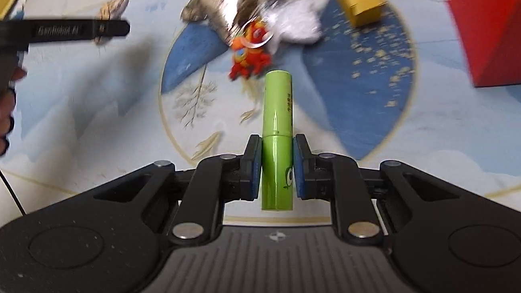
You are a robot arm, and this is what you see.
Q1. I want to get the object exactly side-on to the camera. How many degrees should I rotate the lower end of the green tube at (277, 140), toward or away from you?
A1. Turn it 23° away from me.

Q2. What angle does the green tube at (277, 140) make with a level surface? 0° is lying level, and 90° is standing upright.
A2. 1°.

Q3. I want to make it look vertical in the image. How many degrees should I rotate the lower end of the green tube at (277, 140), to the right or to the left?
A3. Turn it 1° to the right.

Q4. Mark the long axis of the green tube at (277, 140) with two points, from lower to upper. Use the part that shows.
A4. (276, 209) and (279, 70)

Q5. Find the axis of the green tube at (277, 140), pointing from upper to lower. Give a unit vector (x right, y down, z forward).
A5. [-0.04, 0.94, -0.34]

